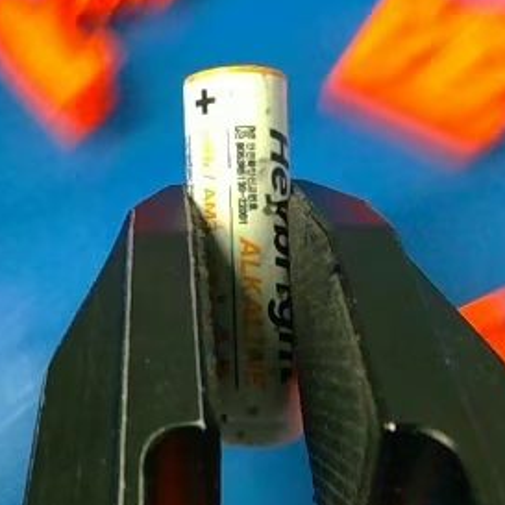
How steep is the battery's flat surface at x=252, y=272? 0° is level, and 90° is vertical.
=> 18 deg
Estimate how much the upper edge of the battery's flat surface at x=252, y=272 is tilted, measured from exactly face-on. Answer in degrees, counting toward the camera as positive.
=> -1
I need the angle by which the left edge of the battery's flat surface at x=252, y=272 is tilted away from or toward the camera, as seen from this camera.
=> toward by 7 deg
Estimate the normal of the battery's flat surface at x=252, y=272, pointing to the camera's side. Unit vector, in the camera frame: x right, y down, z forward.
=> x=0.13, y=-0.05, z=-0.99
